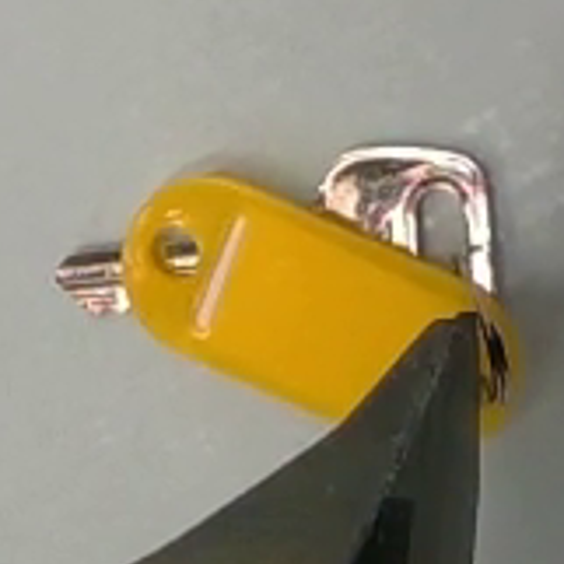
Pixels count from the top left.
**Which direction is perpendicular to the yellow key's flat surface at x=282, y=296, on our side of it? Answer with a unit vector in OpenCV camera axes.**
x=-0.33, y=0.11, z=-0.94

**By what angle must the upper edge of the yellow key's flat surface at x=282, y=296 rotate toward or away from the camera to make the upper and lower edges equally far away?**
turn it away from the camera by 7 deg

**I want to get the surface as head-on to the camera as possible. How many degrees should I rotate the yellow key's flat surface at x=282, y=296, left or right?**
turn it right by 19 deg

